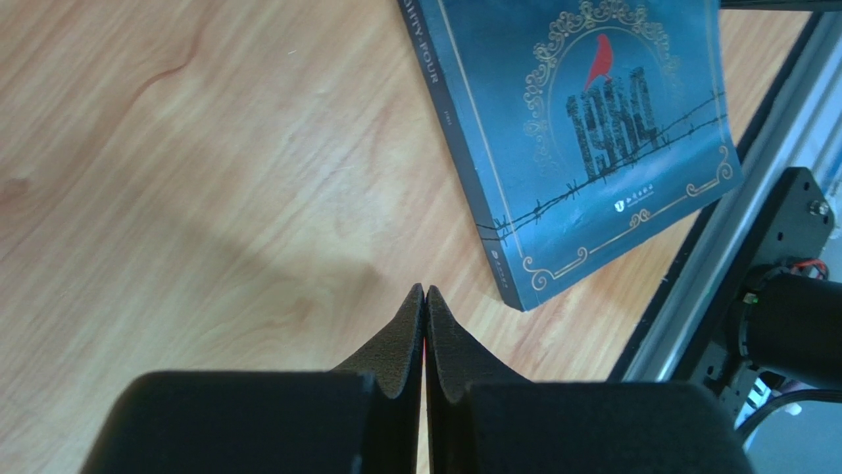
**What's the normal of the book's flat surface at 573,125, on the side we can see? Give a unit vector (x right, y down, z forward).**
x=0.35, y=0.17, z=-0.92

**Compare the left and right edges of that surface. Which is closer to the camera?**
The left edge.

